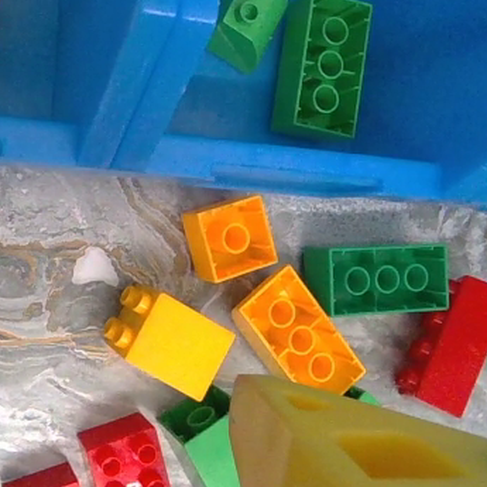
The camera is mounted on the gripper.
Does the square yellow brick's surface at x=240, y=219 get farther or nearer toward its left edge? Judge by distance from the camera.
nearer
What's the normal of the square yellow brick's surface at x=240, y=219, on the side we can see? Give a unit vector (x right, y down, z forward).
[0.44, 0.08, -0.89]
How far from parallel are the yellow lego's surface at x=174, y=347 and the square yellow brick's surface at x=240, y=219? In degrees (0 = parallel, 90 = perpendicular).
3°
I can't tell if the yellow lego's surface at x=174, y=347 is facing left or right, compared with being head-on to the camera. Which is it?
right
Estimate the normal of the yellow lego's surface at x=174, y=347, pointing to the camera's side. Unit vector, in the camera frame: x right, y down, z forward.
[0.48, 0.04, -0.88]
